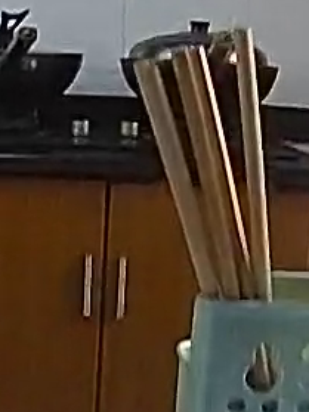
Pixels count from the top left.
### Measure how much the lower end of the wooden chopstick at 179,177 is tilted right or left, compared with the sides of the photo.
right by 16°

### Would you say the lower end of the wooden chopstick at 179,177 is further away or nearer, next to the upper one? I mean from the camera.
further away

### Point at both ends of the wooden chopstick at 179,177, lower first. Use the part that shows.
212,298 and 143,57

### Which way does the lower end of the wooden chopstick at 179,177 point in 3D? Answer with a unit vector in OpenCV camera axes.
[0.25, 0.84, 0.47]

